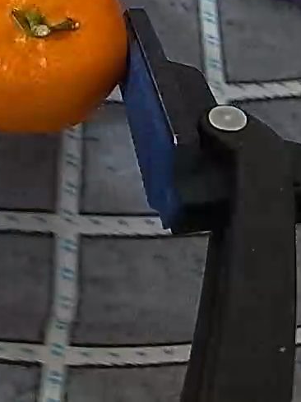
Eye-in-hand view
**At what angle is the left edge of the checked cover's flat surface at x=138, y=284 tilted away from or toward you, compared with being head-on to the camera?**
Toward me by 15°.

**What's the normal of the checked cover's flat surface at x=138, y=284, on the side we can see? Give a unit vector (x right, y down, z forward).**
x=0.27, y=-0.14, z=-0.95

